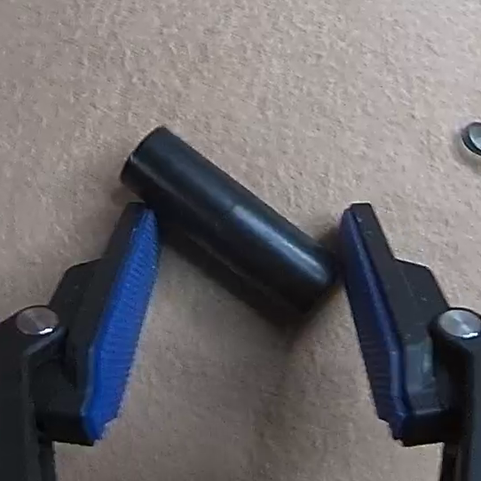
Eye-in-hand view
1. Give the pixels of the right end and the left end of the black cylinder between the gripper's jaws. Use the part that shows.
324,301 and 133,149
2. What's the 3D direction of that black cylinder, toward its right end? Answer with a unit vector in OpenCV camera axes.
(0.78, 0.62, 0.02)
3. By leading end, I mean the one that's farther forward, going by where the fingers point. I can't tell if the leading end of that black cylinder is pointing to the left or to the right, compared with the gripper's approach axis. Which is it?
to the left
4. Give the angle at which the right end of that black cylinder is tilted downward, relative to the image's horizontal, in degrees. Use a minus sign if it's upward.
38
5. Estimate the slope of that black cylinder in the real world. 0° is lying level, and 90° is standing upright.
2 degrees
